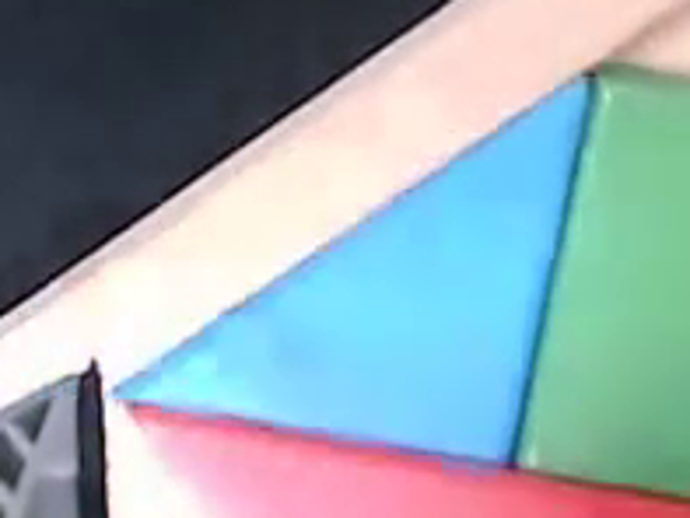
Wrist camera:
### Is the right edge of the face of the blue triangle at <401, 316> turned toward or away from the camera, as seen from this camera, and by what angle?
Away by 2 deg.

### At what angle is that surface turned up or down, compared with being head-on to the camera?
Down by 20 deg.

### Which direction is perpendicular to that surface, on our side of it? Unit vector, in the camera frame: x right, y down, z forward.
(0.00, 0.31, -0.95)

